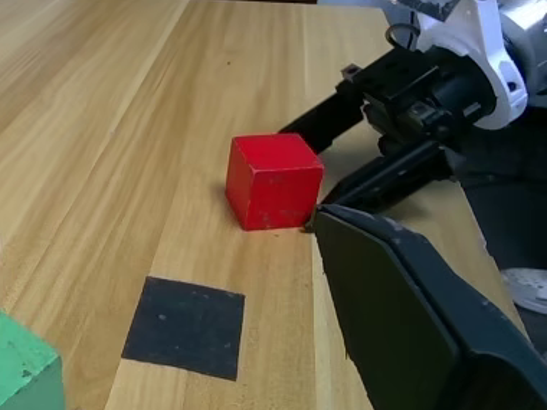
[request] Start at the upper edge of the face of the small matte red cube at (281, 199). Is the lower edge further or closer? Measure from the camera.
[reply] Further
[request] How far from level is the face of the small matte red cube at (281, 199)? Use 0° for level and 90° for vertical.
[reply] 89°
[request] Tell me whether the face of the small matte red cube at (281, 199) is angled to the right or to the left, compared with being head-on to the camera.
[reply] Right
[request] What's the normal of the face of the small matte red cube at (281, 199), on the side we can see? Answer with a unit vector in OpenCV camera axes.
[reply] x=0.36, y=0.55, z=-0.75
